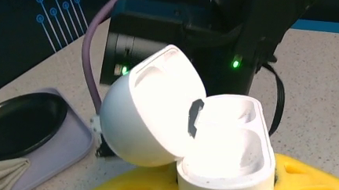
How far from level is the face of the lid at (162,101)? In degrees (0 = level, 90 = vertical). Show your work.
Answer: Normal (right, down, forward): [0.79, -0.46, -0.41]
Up: [-0.18, -0.77, -0.61]
Result: 63°
